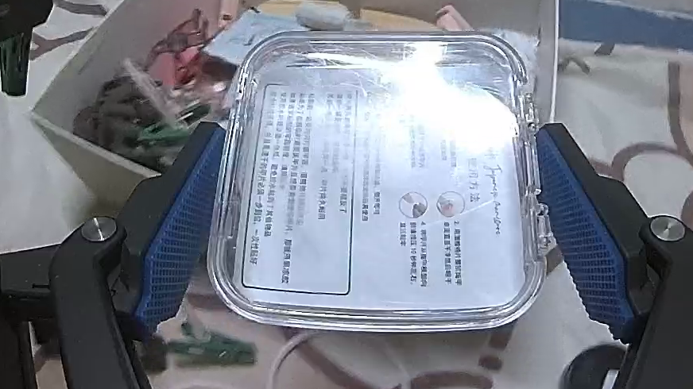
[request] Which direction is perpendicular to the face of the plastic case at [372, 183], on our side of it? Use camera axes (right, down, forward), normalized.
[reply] [-0.11, -0.20, -0.97]
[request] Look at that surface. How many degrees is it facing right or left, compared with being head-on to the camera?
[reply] 3 degrees left
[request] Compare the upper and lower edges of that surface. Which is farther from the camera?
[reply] The upper edge
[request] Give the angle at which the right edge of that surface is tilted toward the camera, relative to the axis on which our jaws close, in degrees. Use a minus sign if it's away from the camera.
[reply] 2
